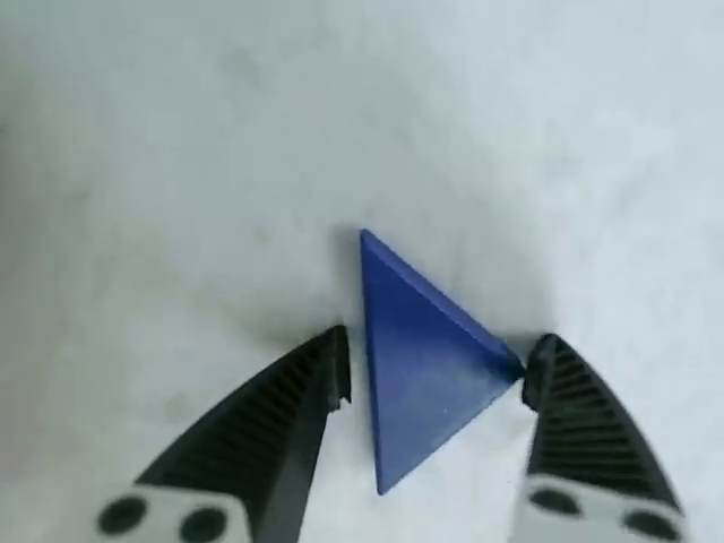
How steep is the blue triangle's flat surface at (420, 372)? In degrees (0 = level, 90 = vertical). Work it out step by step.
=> Normal (right, down, forward): x=-0.02, y=0.35, z=-0.94
Up: x=-0.02, y=0.39, z=-0.92
Result: 3 degrees.
